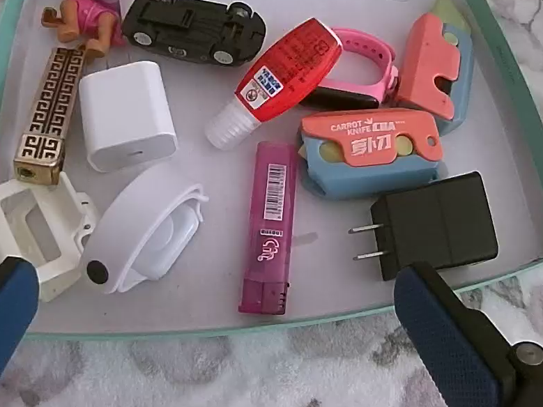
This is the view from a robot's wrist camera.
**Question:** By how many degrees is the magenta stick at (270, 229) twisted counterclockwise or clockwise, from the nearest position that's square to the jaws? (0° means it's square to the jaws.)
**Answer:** Clockwise by 7°.

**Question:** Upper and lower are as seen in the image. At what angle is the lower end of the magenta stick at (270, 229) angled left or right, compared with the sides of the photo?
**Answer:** Left by 4°.

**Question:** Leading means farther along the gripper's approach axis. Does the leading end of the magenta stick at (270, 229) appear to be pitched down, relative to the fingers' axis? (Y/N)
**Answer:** N

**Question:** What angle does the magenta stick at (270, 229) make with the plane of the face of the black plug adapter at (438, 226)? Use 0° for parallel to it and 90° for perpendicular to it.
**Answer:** 1°.

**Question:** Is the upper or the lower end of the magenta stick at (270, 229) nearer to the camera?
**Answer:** Lower.

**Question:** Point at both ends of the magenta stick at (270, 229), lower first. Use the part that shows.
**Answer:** (264, 316) and (274, 142)

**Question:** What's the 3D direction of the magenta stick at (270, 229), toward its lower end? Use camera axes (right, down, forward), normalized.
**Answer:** (-0.05, 0.96, -0.26)

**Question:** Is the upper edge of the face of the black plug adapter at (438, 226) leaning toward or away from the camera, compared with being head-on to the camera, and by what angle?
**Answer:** Away by 12°.

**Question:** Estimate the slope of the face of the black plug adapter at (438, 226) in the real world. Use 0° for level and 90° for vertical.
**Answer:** 7°.

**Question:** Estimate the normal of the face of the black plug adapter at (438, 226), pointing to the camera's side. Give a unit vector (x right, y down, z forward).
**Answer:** (-0.02, -0.24, -0.97)

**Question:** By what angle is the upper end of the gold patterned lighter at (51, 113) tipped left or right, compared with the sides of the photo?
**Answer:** Right by 15°.

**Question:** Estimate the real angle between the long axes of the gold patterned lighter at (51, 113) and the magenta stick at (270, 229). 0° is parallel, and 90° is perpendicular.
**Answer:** 18°.

